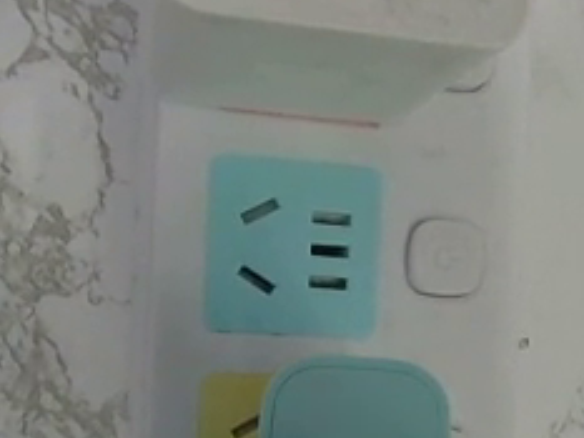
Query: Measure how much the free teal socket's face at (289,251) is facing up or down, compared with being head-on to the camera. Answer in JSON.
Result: {"direction": "up", "degrees": 5}
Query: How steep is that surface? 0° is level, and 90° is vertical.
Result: 1 deg.
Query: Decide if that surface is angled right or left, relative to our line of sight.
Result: Right.
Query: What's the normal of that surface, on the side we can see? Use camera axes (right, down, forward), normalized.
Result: x=0.18, y=-0.12, z=-0.98
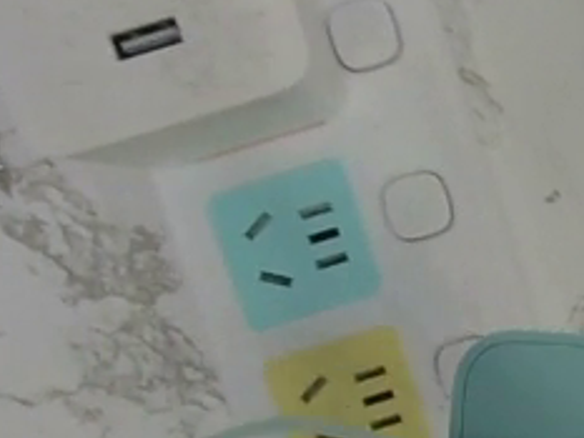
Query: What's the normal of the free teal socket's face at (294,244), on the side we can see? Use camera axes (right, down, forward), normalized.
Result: x=-0.18, y=0.00, z=-0.98
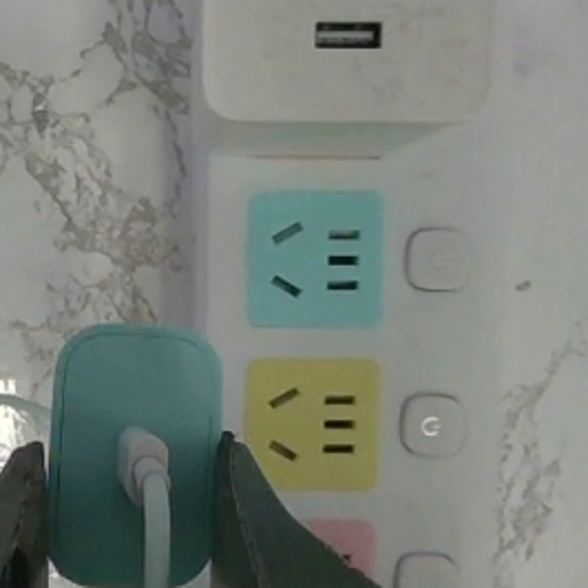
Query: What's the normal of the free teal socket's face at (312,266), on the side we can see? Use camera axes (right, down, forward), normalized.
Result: x=0.15, y=0.03, z=-0.99
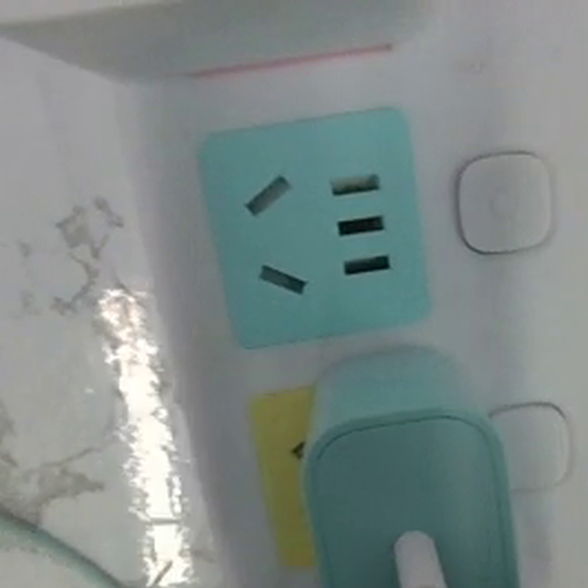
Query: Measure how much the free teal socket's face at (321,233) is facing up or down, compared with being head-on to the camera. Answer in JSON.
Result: {"direction": "down", "degrees": 3}
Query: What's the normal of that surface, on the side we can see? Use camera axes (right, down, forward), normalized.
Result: x=-0.06, y=0.11, z=-0.99
